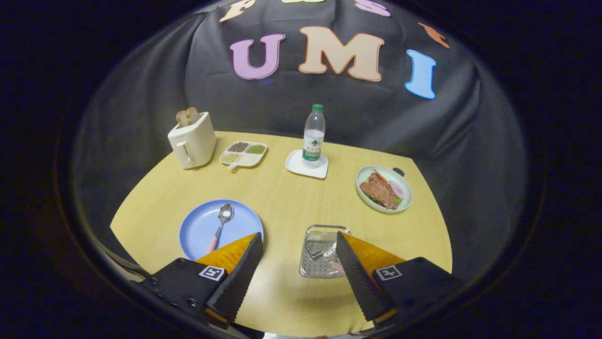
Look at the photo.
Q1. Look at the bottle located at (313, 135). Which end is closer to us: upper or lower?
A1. upper

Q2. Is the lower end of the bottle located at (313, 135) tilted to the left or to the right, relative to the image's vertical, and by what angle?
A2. 7 degrees left

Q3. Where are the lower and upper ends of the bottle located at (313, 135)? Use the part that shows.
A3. (309, 167) and (317, 104)

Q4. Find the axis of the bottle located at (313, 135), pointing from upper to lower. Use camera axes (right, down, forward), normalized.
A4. [-0.07, 0.86, 0.50]

